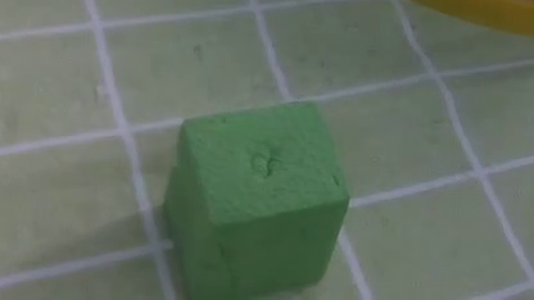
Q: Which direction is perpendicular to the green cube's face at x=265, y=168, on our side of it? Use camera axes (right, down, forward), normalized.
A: (0.16, -0.61, -0.78)
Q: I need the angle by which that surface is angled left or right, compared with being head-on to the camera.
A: 12° right
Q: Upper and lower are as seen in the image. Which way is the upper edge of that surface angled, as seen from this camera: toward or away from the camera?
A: away from the camera
